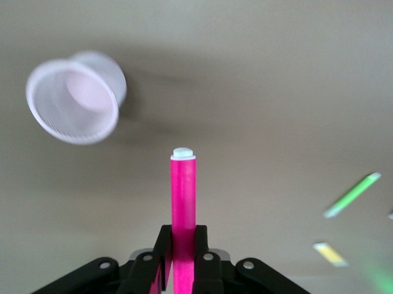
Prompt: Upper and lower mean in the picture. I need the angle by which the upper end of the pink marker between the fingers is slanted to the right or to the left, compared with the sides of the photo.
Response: Right by 1 degree

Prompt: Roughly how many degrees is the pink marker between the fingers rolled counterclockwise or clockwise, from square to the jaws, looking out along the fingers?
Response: CW by 2 degrees

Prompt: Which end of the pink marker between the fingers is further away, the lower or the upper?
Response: Lower

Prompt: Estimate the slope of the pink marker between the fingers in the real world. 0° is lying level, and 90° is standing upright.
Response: 20 degrees

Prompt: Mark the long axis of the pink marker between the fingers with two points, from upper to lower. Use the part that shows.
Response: (184,147) and (183,293)

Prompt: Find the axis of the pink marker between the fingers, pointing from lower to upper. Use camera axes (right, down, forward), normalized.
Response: [0.02, -0.99, -0.16]

